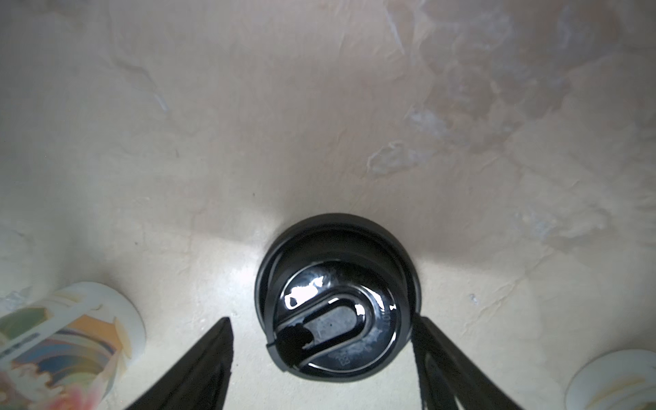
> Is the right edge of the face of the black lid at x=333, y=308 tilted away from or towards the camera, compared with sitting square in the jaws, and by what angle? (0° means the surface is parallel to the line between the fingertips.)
0°
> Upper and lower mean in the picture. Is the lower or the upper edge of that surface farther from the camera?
lower
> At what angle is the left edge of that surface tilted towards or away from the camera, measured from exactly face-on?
1° towards
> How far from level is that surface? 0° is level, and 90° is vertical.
4°
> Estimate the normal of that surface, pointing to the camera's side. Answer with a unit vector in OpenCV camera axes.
(0.00, 0.17, -0.98)
